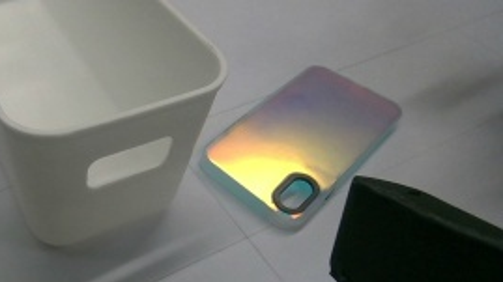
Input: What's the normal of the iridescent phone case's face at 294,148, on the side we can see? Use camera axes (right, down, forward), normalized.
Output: x=0.28, y=-0.72, z=-0.63
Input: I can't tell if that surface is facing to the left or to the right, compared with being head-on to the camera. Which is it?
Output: To the right
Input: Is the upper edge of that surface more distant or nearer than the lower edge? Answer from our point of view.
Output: More distant
